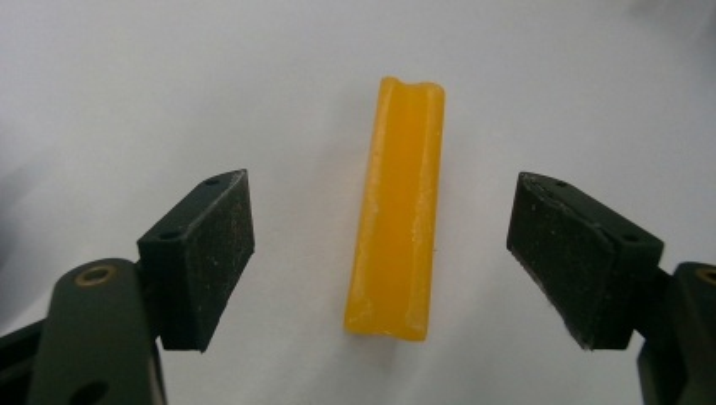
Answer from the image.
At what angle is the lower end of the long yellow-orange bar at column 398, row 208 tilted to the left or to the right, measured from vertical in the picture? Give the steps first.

Ends: lower column 387, row 337; upper column 408, row 79
Result: 5° to the left

